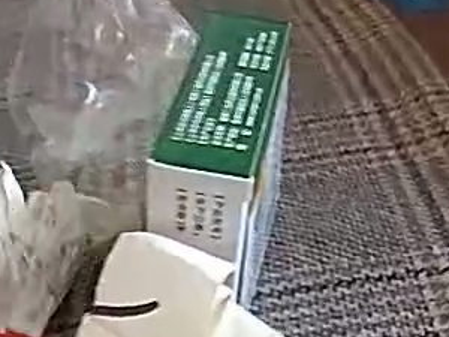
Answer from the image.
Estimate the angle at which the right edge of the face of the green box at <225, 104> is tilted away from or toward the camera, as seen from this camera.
4° away from the camera.
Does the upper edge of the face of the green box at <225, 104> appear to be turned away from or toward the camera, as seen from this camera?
Away from the camera.
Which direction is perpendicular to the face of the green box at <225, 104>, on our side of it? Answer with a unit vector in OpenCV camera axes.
(0.04, -0.85, -0.53)
